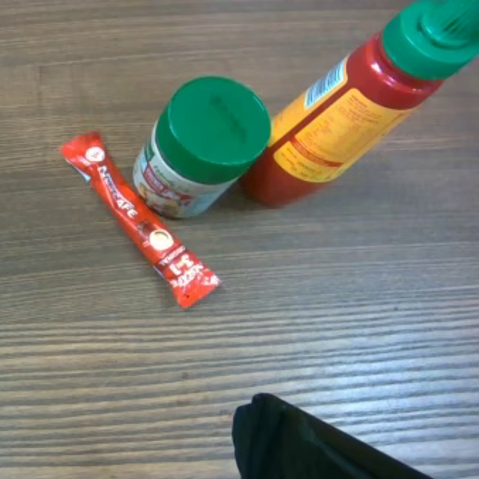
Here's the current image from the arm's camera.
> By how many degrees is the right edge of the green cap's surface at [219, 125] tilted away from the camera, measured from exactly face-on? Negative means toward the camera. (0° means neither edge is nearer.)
23
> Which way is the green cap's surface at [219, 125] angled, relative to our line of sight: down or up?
Up
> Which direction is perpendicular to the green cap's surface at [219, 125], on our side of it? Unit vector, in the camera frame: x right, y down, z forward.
[0.39, -0.30, -0.87]
